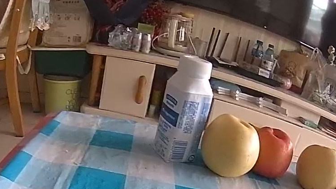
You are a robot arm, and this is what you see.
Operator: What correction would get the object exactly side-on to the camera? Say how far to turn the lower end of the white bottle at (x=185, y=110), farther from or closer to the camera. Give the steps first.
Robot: Ends: lower (x=172, y=163); upper (x=197, y=57)
Axis, upper to lower (right, down, forward): (-0.21, 0.96, 0.19)
Result: Turn it closer to the camera by 14°.
